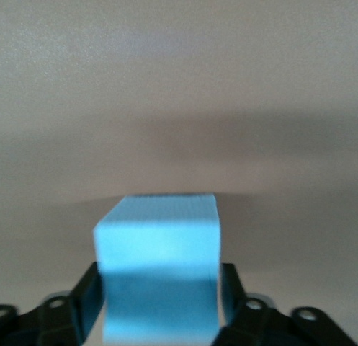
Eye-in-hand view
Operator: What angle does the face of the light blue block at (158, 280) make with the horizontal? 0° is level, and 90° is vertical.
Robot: 9°.
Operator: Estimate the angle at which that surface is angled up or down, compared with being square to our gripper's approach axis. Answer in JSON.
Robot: {"direction": "down", "degrees": 1}
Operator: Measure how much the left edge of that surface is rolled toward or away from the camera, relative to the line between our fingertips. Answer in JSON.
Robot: {"direction": "none", "degrees": 0}
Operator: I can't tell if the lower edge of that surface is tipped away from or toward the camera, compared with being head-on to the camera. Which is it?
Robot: Away.
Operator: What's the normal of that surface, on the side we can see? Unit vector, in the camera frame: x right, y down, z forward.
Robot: (-0.01, 0.13, -0.99)
